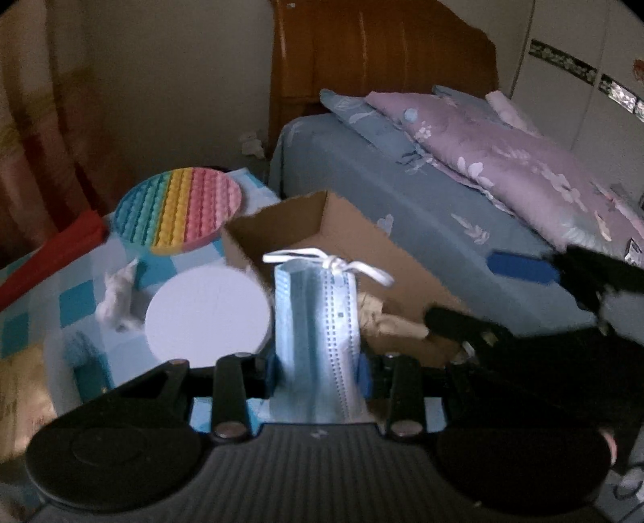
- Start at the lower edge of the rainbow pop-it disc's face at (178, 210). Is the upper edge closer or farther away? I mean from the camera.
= Farther away.
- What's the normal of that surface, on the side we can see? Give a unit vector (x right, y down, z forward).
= x=0.14, y=-0.68, z=-0.72
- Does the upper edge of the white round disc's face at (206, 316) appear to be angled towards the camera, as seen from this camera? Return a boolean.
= False
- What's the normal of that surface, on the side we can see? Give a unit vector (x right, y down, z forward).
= x=0.13, y=-0.68, z=-0.73
